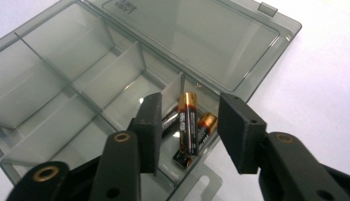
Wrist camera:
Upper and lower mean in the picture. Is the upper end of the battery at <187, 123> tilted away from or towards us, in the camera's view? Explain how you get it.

Ends: upper <187, 92>; lower <188, 155>
Axis, lower to upper (right, down, forward): x=0.00, y=-0.91, z=0.42
Result: away

